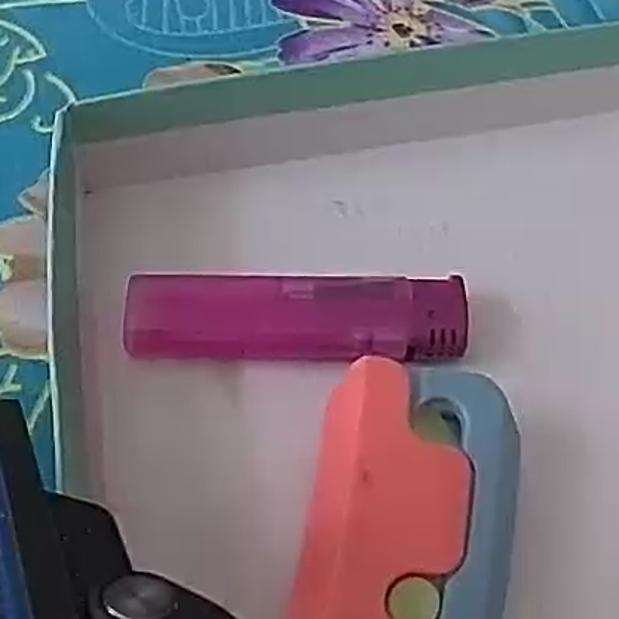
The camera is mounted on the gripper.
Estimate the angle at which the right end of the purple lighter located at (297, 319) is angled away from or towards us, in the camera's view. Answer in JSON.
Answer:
{"direction": "away", "degrees": 2}
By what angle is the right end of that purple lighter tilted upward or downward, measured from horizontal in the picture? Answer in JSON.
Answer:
{"direction": "down", "degrees": 1}
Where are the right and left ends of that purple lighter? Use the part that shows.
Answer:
(469, 320) and (123, 315)
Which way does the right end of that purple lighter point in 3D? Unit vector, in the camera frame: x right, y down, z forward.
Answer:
x=1.00, y=0.02, z=0.05
